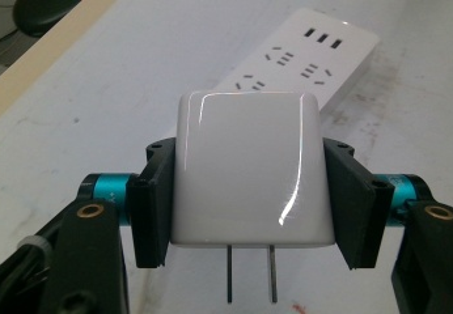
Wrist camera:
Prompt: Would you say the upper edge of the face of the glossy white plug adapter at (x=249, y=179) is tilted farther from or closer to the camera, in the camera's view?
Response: Farther from the camera.

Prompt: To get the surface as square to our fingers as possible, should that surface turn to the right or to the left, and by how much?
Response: Turn it 7° to the right.

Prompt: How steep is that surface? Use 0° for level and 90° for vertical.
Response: 14°.

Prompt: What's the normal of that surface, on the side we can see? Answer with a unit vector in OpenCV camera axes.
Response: [-0.09, -0.26, -0.96]

